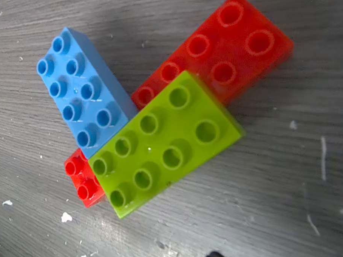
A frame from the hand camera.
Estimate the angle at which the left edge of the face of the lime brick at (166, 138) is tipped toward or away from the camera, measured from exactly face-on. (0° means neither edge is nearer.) away by 20°
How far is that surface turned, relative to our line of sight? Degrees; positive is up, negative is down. -5
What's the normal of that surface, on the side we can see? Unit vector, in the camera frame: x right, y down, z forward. [-0.33, 0.06, -0.94]
